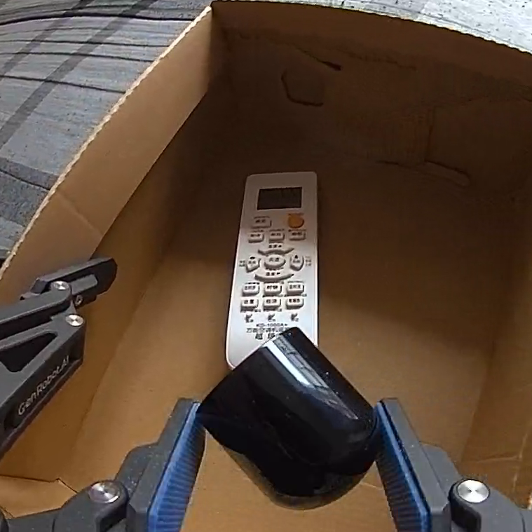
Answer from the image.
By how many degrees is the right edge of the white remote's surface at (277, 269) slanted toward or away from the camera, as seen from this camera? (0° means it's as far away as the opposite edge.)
toward by 9 degrees

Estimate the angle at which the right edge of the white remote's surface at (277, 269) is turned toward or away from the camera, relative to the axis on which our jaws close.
toward by 7 degrees

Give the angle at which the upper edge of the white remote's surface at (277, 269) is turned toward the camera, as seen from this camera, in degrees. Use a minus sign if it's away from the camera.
-34

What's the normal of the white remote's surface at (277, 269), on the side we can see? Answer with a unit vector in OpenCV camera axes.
[-0.16, -0.56, -0.81]

